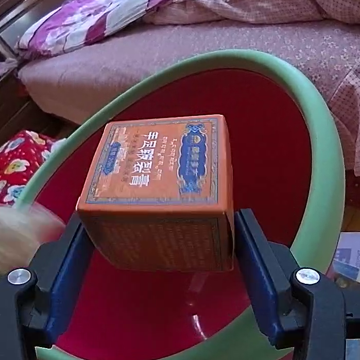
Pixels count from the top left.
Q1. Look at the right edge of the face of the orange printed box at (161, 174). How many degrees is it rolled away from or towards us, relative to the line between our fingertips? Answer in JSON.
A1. {"direction": "towards", "degrees": 10}

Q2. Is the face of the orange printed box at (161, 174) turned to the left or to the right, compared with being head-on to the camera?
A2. Left

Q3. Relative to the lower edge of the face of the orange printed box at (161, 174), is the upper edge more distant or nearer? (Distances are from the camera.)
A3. More distant

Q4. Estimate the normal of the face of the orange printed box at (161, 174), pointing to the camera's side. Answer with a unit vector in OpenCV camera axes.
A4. [-0.13, -0.58, -0.80]

